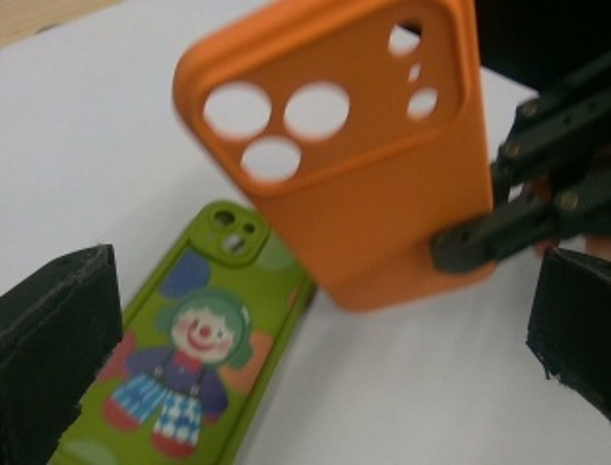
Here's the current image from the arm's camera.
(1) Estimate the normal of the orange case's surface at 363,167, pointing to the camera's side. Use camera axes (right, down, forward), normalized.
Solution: (0.09, 0.80, -0.60)
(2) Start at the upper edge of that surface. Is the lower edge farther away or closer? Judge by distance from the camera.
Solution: farther away
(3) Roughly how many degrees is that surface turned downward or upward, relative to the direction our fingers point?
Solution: downward by 35 degrees
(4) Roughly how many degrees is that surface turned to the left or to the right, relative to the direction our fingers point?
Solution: to the right by 5 degrees
